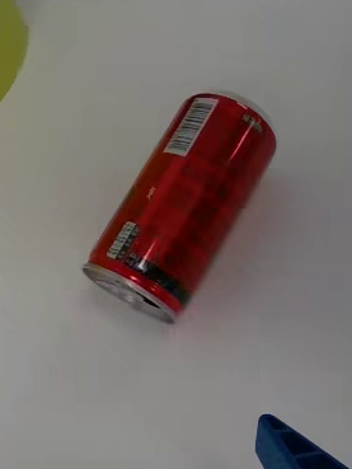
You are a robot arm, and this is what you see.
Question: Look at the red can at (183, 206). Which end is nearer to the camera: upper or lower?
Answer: Lower

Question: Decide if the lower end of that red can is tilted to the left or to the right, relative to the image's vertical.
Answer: Left

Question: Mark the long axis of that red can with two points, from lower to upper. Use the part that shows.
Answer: (124, 301) and (247, 101)

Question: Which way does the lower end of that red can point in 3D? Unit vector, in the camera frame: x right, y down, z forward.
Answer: x=-0.48, y=0.81, z=-0.32

